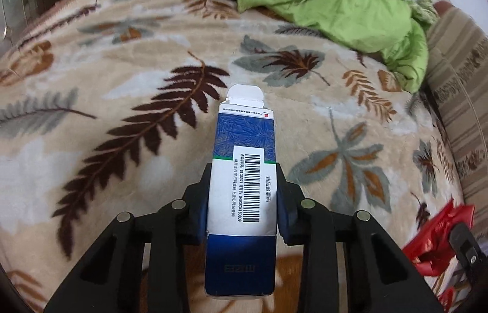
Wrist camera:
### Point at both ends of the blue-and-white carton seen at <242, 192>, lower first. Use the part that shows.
<236, 297> and <247, 85>

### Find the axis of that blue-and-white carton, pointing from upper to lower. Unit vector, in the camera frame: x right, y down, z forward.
[-0.05, 0.95, -0.32]

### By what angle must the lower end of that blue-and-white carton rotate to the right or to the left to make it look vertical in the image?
turn it 3° to the right

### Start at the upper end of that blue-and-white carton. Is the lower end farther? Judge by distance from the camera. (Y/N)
N

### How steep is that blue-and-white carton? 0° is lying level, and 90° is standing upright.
7°

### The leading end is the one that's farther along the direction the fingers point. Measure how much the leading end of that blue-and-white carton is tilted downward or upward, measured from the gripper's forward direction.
45° upward

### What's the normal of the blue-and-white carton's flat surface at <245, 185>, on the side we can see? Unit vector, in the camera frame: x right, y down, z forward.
[0.17, -0.32, -0.93]

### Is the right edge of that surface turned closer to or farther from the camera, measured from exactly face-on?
farther from the camera

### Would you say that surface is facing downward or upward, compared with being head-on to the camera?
upward

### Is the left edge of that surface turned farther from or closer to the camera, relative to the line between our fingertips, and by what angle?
9° closer to the camera

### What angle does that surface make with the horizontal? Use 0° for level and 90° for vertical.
9°

